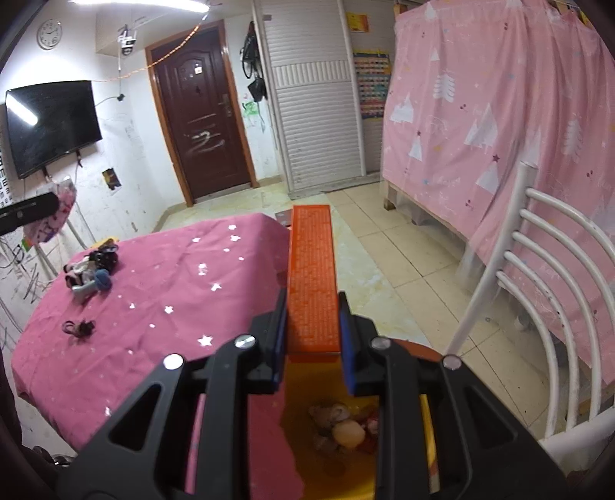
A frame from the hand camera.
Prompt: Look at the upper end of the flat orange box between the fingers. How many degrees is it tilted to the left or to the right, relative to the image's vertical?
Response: 1 degree left

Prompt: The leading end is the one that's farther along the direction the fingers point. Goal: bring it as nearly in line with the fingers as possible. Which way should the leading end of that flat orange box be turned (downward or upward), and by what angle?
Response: Turn it 36 degrees down

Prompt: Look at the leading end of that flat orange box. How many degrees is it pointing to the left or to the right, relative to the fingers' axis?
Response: 1 degree left

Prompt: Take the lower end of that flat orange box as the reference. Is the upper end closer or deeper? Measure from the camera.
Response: Deeper

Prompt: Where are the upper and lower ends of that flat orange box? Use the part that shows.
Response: x=310, y=205 and x=313, y=363

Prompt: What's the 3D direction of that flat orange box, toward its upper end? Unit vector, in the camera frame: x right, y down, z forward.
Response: [0.00, -0.80, 0.60]

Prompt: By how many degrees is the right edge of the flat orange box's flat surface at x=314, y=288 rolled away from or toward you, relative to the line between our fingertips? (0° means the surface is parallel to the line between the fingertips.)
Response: 2 degrees toward

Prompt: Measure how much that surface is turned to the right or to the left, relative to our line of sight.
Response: 1 degree left

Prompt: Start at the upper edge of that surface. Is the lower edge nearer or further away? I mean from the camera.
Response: Nearer

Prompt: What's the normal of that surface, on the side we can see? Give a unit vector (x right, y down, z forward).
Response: [-0.04, -0.60, -0.80]

